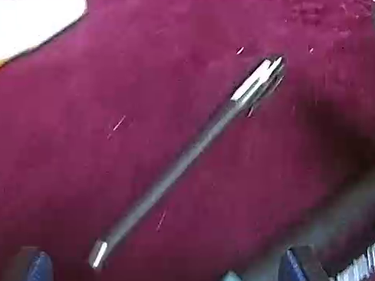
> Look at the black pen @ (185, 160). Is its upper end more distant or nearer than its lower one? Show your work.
Ends: upper (281, 56); lower (88, 263)
Axis, lower to upper (right, down, forward): x=0.60, y=-0.62, z=0.50
Result: More distant.
